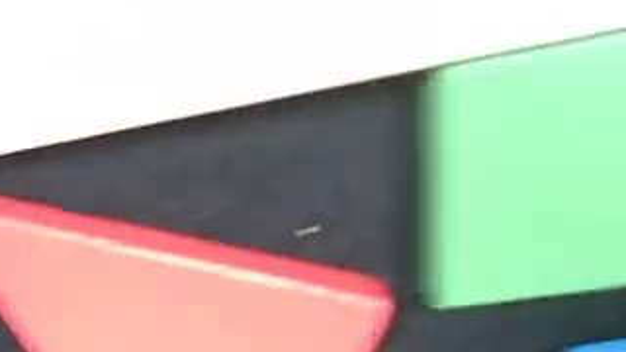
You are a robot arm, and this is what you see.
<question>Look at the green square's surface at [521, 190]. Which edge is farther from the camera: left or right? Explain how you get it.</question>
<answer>Normal (right, down, forward): [0.20, 0.34, -0.92]
Result: The right edge.</answer>
